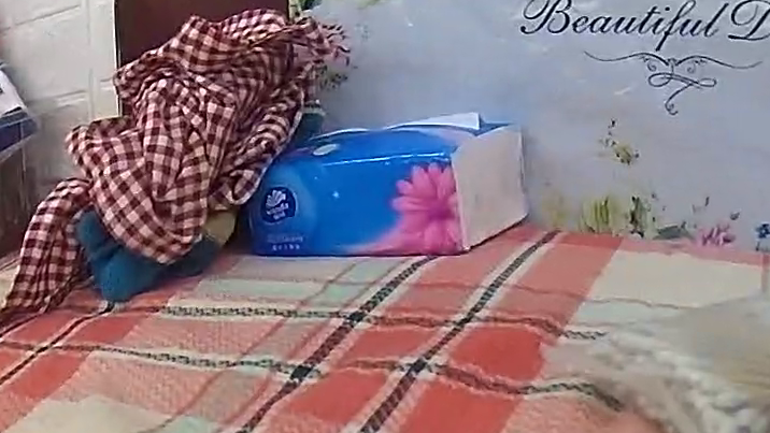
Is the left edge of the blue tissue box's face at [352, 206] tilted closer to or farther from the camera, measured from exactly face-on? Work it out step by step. Normal (right, down, forward): x=-0.43, y=0.19, z=-0.88
Result: farther from the camera
